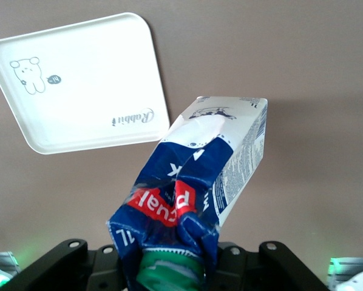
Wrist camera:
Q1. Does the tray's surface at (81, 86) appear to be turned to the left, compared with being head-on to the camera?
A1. Yes

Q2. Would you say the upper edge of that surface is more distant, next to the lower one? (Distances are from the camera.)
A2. No

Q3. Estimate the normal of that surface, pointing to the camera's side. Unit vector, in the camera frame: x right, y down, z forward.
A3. (-0.16, 0.39, -0.91)

